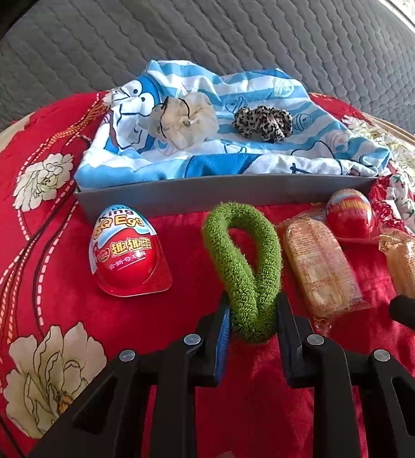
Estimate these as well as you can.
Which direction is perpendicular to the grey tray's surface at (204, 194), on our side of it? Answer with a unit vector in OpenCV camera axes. (0.15, 0.79, -0.59)
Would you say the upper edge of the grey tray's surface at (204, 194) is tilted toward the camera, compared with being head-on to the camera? yes
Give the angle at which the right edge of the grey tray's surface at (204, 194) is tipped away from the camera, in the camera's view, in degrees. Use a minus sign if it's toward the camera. 10
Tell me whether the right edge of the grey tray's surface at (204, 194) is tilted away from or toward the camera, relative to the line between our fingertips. away
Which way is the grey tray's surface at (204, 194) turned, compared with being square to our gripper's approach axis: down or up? down
